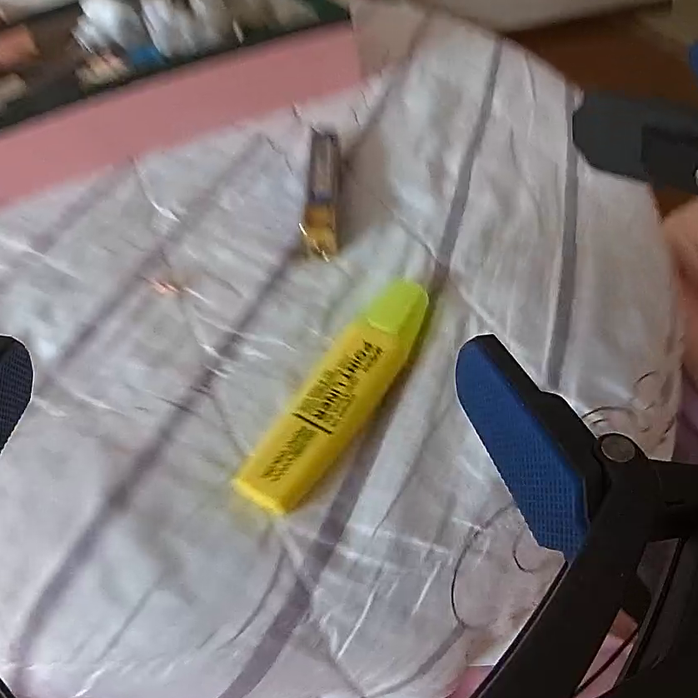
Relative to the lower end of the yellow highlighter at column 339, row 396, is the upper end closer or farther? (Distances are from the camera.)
farther
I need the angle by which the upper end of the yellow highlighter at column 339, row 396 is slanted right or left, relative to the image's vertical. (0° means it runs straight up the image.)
37° right
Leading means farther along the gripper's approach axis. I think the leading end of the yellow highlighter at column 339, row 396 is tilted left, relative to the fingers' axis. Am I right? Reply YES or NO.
NO
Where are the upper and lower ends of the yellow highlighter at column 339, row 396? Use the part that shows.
column 417, row 283 and column 253, row 503
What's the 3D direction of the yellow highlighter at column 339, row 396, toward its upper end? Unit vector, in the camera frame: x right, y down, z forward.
[0.52, -0.72, 0.47]
